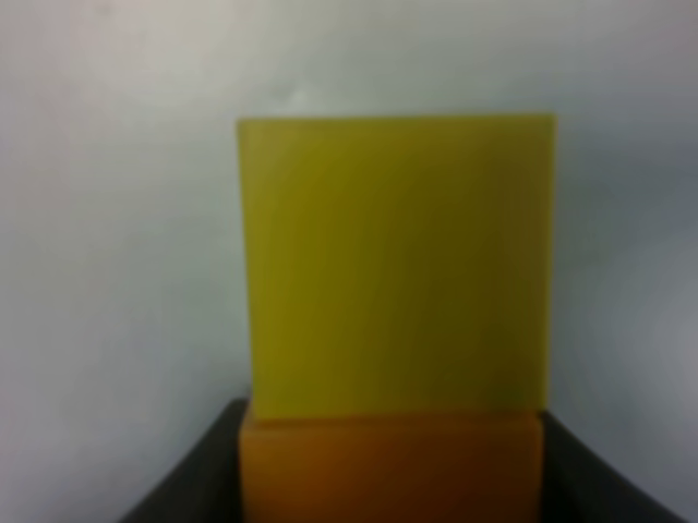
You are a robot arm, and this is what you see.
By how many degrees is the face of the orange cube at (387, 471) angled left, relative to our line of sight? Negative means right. -5
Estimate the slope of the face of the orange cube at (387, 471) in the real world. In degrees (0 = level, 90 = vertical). 6°
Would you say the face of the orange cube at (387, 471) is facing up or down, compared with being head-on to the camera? down
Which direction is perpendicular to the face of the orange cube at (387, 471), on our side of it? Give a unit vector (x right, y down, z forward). [0.02, 0.12, -0.99]
